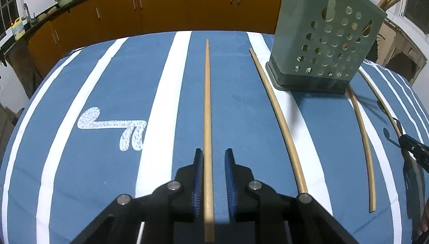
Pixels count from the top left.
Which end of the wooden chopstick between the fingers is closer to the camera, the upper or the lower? The lower end
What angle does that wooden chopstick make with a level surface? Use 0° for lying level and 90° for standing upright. 2 degrees
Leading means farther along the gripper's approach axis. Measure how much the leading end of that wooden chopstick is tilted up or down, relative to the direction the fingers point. 34 degrees up
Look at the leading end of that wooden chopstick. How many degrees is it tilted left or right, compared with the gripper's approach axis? 2 degrees left
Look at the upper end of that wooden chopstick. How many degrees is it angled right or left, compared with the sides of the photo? 1 degree left
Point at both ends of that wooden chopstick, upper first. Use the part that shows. (207, 39) and (209, 242)
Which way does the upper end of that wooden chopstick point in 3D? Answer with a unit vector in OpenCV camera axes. [-0.03, -0.79, 0.62]
